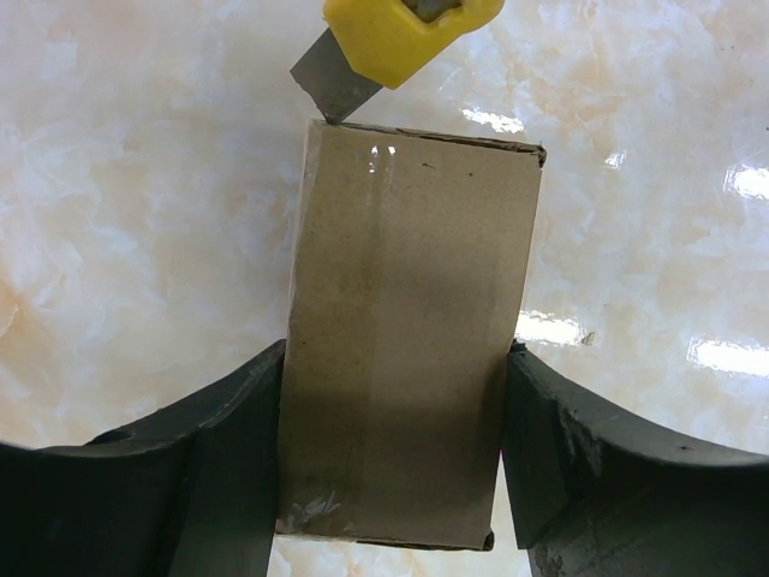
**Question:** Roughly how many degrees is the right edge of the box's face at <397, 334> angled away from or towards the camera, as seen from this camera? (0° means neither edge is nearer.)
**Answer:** away by 5°

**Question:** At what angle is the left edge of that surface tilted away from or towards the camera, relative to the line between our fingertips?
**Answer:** towards by 5°

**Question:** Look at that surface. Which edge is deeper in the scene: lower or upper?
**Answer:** lower

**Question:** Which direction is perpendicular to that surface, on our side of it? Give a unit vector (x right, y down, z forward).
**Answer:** (0.05, 0.10, -0.99)

